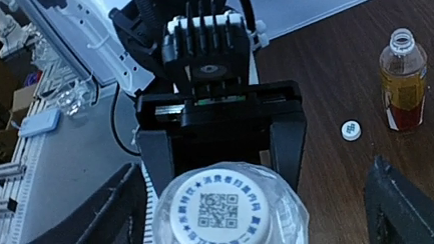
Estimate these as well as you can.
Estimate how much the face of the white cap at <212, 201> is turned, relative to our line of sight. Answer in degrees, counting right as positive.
-10
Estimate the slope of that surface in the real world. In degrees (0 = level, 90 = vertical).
16°
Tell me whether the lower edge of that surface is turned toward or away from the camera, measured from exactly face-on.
toward
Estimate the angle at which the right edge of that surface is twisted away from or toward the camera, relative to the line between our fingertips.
toward by 3°
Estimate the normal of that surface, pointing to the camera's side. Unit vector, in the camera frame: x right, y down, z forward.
[-0.16, -0.46, -0.87]
